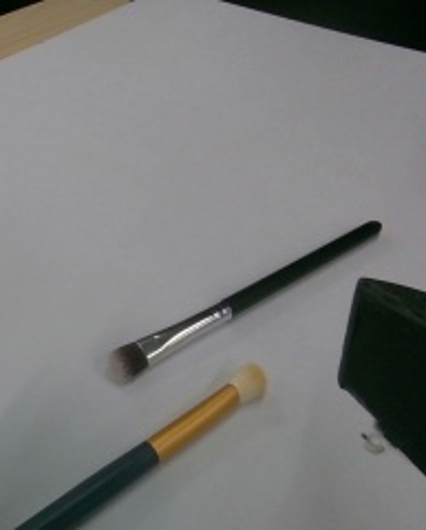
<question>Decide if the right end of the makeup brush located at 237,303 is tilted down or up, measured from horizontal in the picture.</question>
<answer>Up</answer>
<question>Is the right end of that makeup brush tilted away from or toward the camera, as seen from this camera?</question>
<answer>Away</answer>
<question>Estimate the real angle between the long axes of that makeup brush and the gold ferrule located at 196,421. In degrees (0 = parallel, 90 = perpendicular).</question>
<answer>2 degrees</answer>
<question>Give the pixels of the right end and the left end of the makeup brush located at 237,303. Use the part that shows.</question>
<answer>380,223 and 113,372</answer>
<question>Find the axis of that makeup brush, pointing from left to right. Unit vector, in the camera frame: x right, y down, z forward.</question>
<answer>(0.69, -0.36, 0.63)</answer>
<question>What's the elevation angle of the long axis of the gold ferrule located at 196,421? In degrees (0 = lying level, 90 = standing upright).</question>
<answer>3 degrees</answer>
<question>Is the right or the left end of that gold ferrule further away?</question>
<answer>Right</answer>
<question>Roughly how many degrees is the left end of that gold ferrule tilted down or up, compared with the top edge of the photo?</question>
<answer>35 degrees down</answer>
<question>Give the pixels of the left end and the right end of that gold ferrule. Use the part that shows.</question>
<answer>155,451 and 238,391</answer>
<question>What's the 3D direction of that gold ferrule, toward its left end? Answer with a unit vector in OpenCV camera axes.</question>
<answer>(-0.68, 0.39, -0.62)</answer>
